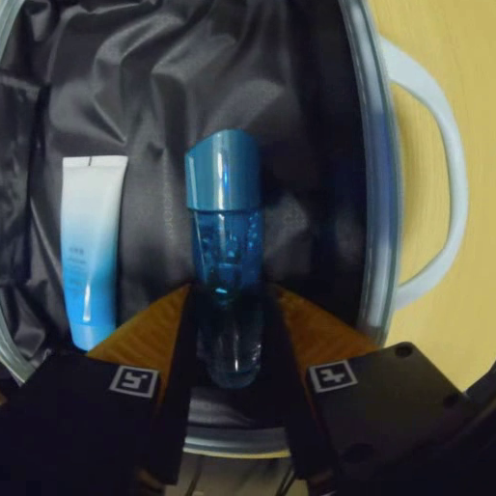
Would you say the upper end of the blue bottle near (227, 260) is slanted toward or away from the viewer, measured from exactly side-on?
Toward
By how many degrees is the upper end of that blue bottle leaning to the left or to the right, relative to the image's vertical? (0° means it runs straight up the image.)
Left by 3°
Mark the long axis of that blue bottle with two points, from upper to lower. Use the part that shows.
(220, 130) and (235, 388)
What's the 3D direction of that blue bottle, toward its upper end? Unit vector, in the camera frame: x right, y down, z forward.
x=-0.04, y=-0.95, z=-0.31
